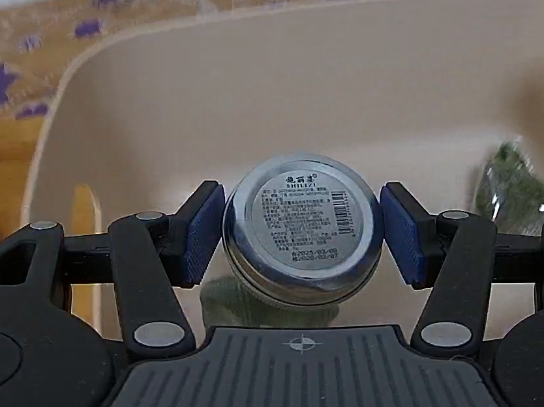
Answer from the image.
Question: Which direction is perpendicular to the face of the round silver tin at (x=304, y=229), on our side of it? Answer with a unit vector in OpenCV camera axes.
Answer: (0.01, -0.39, -0.92)

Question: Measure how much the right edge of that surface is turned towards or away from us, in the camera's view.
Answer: 4° away

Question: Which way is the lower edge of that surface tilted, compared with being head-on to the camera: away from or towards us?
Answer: towards

